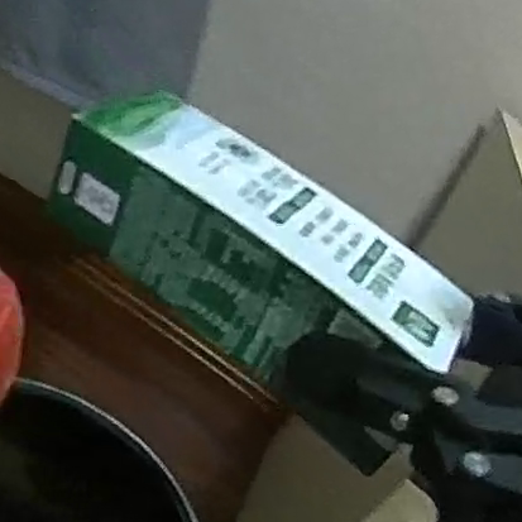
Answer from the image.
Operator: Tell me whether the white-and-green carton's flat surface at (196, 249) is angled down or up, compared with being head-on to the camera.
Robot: down
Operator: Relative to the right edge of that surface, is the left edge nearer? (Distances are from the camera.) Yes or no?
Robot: no
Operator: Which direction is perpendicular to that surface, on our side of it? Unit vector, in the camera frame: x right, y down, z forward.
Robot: x=-0.38, y=0.34, z=-0.86
